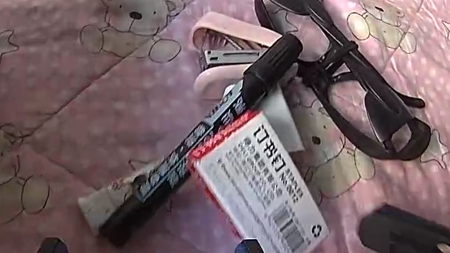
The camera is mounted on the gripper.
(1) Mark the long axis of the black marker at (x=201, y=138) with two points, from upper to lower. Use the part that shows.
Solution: (x=296, y=37) and (x=103, y=238)
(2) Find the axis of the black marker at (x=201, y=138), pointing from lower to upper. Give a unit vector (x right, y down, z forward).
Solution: [0.65, -0.69, 0.31]
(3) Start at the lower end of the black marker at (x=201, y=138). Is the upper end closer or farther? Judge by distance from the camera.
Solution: farther
